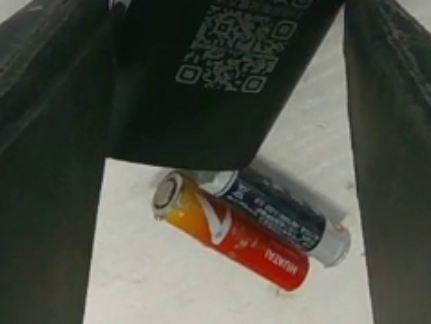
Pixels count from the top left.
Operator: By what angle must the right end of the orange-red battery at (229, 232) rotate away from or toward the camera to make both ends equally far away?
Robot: Turn it 33° toward the camera.
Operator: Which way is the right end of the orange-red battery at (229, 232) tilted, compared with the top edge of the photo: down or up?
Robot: Down.
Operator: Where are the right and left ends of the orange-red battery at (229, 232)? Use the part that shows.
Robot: (305, 277) and (157, 188)
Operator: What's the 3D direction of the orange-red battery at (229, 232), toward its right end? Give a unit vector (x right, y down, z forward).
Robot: x=0.74, y=0.46, z=0.49
